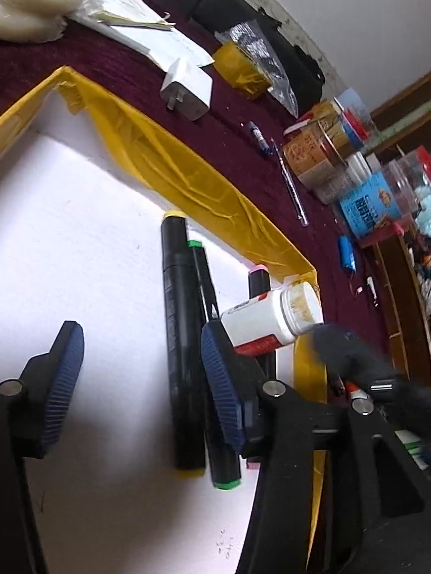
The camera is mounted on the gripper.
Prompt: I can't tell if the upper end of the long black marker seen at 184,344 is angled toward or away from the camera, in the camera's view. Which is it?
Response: Away.

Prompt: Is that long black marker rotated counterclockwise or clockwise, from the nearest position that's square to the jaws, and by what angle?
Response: Counterclockwise by 2°.

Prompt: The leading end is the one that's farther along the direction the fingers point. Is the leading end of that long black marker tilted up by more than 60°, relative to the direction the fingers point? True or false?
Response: False.

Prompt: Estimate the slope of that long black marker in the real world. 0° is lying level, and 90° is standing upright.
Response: 1°.

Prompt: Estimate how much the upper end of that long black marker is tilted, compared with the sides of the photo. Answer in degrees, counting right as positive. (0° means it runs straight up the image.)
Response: -4

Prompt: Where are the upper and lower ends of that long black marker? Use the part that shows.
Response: 173,212 and 190,476

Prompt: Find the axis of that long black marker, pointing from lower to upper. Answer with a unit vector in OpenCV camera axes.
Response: [-0.12, -0.94, 0.32]

